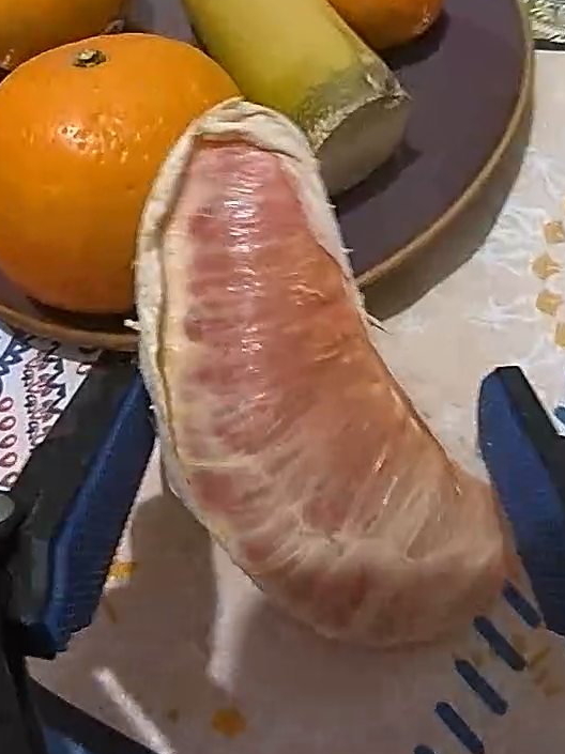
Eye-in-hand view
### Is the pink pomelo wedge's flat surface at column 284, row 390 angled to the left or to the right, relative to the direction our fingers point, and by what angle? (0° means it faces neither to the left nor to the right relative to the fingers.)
To the right by 17°.

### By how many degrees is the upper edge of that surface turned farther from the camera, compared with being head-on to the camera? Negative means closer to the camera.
0

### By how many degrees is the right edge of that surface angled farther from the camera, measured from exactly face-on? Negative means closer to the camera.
12

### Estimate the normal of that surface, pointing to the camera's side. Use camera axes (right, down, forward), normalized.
(0.21, -0.02, -0.98)

